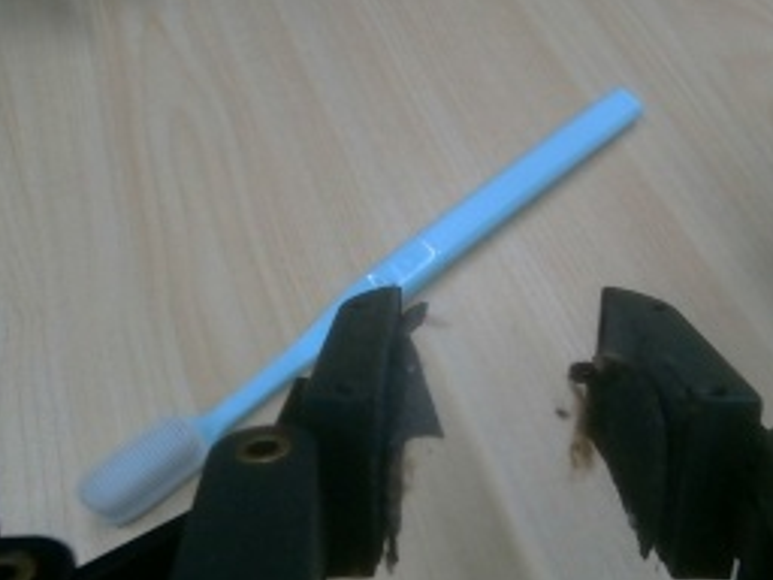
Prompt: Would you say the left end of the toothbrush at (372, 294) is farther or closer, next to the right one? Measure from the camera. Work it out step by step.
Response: Ends: left (92, 511); right (633, 94)
Axis, right to left (right, down, forward): [-0.77, 0.60, -0.24]
Result: Closer

